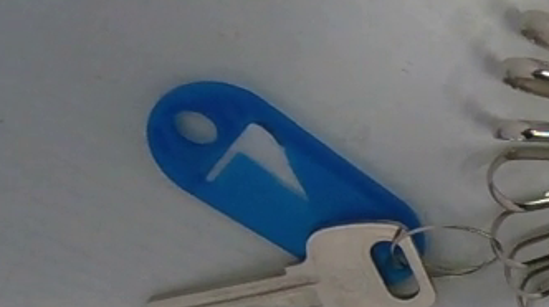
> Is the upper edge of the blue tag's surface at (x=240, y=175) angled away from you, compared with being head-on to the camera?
No
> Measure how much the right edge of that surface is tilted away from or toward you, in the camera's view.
13 degrees toward me
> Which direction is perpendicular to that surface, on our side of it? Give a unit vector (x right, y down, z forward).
[-0.18, 0.38, -0.91]
